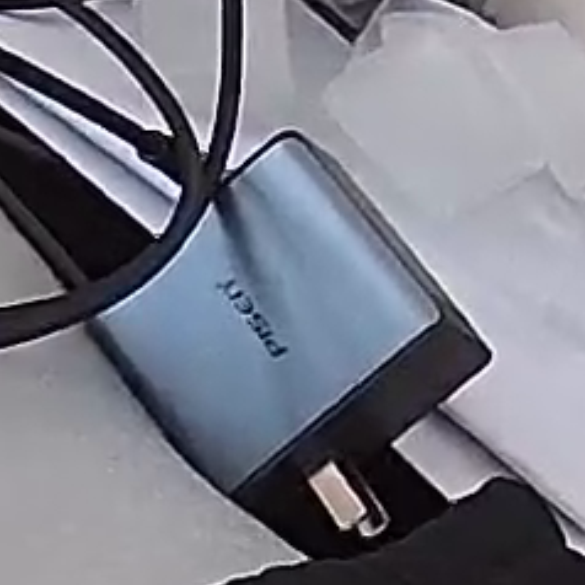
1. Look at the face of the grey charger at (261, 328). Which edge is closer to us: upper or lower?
The lower edge.
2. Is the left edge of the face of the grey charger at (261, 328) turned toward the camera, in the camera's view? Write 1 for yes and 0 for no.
0
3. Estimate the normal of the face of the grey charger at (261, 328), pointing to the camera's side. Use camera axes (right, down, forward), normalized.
x=-0.32, y=-0.24, z=-0.92
